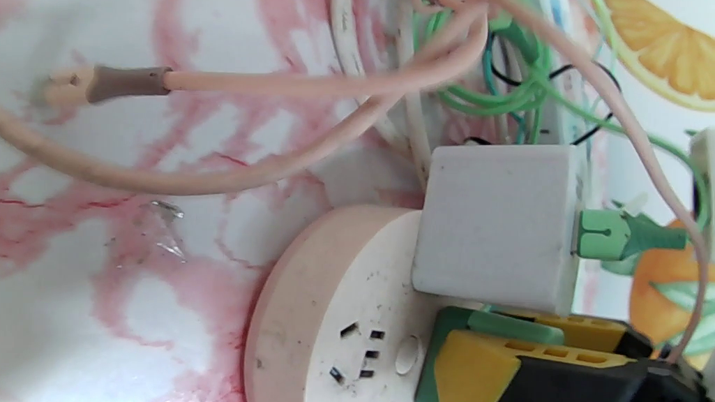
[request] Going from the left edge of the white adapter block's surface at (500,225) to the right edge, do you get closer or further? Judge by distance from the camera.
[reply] closer
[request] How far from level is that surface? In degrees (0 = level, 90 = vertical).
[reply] 80°
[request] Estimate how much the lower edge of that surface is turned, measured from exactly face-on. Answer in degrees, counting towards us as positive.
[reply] 11
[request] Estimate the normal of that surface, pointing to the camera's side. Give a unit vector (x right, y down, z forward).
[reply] [-0.47, -0.23, -0.85]
